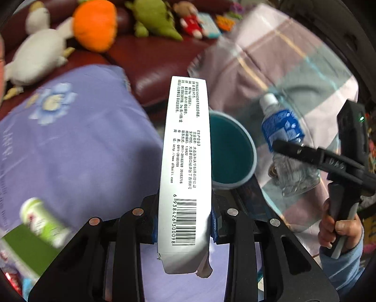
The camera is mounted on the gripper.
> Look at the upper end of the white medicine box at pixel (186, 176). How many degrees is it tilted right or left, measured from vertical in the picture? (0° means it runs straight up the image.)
3 degrees right.
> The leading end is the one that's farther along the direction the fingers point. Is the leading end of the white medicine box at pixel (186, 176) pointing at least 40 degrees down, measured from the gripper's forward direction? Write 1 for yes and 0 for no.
0
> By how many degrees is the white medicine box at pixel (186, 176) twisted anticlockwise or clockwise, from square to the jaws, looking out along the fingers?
4 degrees clockwise.
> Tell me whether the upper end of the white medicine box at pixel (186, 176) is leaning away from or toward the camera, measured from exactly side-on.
Away.
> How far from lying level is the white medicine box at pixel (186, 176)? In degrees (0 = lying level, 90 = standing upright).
7 degrees.
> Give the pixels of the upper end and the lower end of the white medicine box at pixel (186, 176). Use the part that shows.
(191, 76) and (181, 274)
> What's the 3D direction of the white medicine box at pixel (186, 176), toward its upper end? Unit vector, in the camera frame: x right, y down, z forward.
x=0.04, y=-0.94, z=0.35
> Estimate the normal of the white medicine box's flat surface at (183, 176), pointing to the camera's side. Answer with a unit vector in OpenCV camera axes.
x=0.18, y=-0.34, z=-0.92
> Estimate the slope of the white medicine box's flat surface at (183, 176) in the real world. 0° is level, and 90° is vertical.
9 degrees.
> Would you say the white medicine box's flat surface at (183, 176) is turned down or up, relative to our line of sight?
Up.
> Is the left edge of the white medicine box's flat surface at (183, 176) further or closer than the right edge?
Closer.
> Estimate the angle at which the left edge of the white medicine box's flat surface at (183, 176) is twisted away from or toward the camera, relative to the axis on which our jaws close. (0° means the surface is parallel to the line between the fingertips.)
8 degrees toward.
